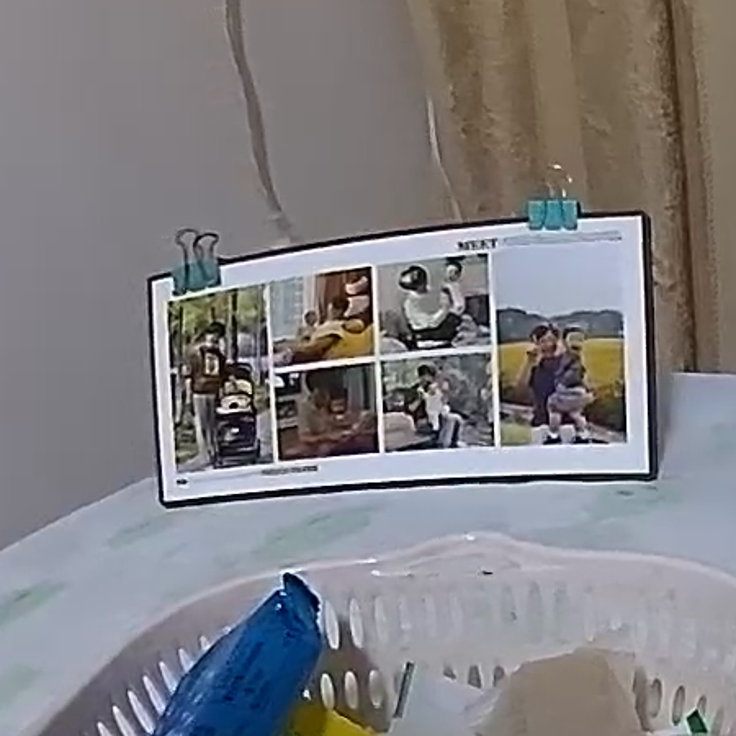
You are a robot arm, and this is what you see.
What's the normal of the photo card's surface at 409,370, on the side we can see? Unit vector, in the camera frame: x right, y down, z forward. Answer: (-0.37, -0.07, -0.93)
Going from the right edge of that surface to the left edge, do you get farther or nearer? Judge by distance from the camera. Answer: farther
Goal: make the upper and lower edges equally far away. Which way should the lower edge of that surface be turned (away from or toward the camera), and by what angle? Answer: turn it 4° away from the camera
